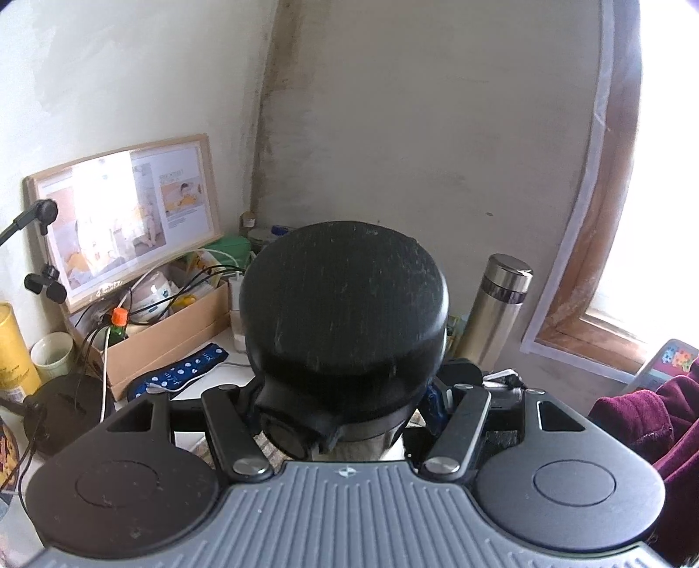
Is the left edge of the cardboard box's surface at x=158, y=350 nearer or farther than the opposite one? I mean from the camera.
Nearer
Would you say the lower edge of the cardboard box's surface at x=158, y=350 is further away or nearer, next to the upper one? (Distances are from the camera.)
Further away
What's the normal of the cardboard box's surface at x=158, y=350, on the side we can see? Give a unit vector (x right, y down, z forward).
[0.89, 0.33, -0.32]
